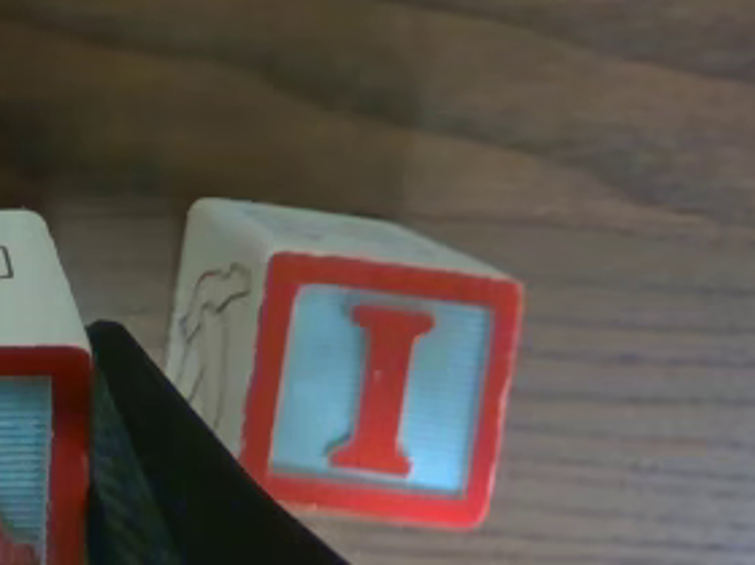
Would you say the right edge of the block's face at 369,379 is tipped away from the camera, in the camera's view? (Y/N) Y
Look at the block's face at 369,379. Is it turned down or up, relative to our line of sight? down
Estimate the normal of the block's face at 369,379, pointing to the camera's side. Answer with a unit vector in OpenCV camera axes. [0.44, 0.23, -0.87]
